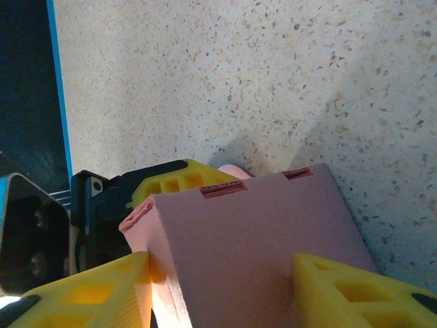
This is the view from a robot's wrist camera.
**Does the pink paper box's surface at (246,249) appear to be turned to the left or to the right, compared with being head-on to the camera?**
right

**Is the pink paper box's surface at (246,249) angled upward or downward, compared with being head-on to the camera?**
up

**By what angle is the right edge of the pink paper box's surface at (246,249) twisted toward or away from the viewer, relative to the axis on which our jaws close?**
away by 31 deg

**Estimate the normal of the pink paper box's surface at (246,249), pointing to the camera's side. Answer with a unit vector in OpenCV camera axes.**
[0.50, -0.44, -0.75]

